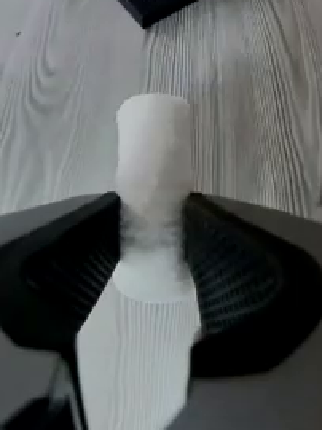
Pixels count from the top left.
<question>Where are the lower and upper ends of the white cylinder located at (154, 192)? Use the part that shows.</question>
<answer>(149, 300) and (158, 94)</answer>
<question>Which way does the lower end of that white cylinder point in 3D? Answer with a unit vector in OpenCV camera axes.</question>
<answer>x=-0.04, y=0.98, z=0.21</answer>
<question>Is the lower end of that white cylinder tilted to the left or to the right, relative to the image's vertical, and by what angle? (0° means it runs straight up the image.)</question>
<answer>Left by 3°.</answer>
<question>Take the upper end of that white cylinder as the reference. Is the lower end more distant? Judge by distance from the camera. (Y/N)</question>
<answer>Y</answer>
